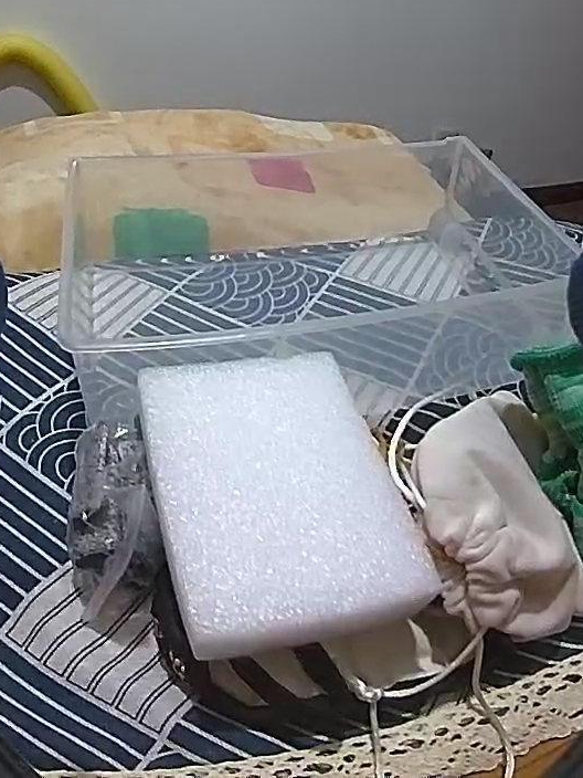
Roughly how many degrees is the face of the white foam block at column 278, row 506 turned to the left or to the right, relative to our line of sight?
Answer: 8° right
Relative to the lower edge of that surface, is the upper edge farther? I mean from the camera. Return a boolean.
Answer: true
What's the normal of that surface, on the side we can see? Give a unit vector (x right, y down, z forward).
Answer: [0.12, -0.65, -0.75]
